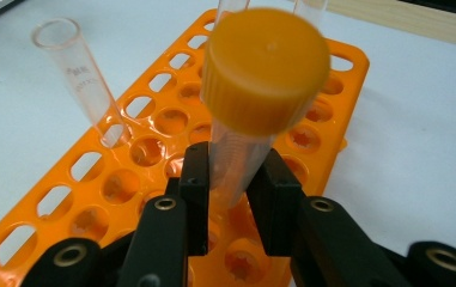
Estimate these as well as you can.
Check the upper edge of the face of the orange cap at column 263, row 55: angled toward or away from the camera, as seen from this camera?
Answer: Away
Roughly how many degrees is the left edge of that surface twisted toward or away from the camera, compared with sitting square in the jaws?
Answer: 2 degrees toward
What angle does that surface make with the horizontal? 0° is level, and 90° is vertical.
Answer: 11 degrees
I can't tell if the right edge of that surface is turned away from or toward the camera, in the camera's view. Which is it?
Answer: Away
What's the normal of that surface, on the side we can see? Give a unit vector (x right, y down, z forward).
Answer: x=0.13, y=-0.37, z=-0.92
